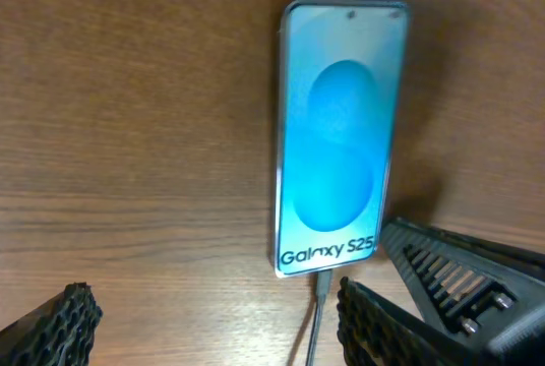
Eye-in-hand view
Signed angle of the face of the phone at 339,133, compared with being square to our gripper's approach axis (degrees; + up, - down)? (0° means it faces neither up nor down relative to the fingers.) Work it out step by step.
Normal (right, down, forward): (0.41, 0.30, -0.86)
Fingers: (-0.14, -0.44, 0.89)
Result: 8
